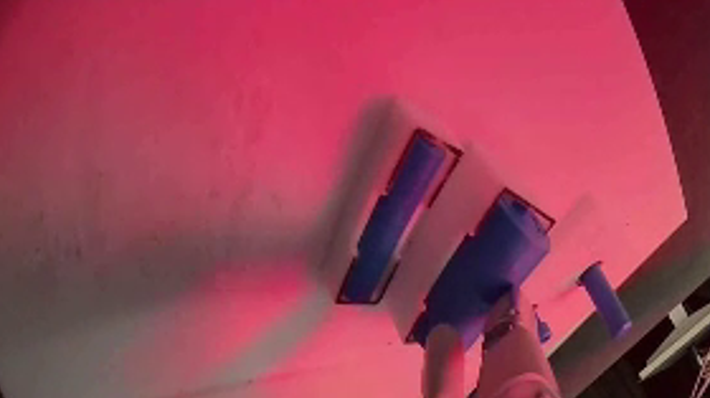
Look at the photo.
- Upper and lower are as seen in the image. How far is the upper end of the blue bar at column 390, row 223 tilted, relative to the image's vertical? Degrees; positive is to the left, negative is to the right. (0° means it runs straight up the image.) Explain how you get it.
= Ends: upper column 433, row 138; lower column 353, row 310
Result: -25
